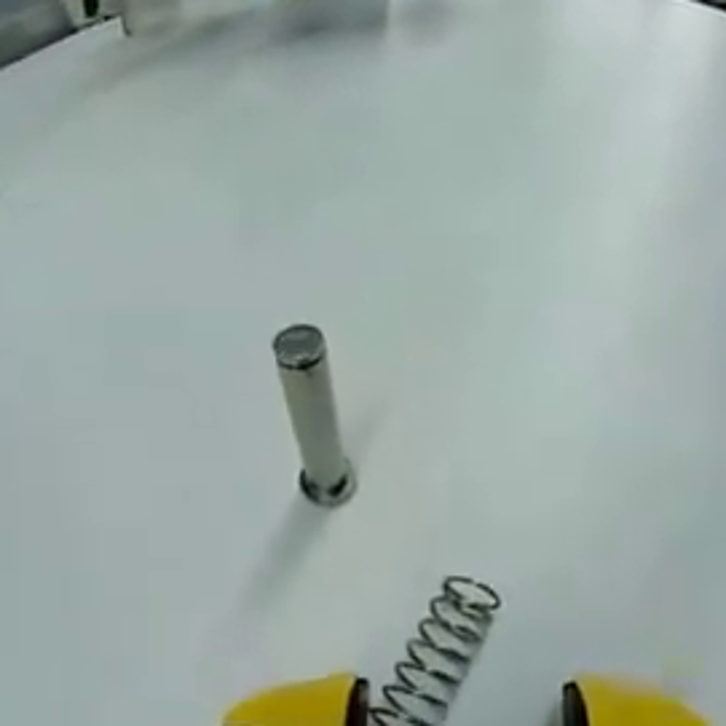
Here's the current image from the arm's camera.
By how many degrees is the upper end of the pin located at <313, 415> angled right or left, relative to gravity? 0°
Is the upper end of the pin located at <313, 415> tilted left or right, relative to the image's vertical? Left
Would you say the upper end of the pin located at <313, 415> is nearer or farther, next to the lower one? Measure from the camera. Nearer
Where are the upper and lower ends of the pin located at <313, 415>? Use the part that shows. <295, 325> and <335, 505>
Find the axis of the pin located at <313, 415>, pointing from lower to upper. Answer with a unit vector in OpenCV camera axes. (-0.07, -0.69, -0.72)
